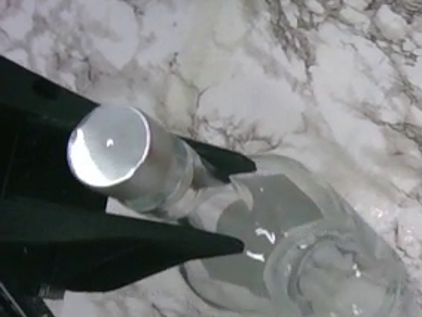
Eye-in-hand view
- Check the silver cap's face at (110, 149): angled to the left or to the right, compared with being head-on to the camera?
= Left.
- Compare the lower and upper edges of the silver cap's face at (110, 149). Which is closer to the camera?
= Lower.
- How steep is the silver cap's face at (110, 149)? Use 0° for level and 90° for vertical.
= 2 degrees.
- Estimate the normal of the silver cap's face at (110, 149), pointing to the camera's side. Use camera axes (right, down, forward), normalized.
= (-0.49, -0.43, -0.76)
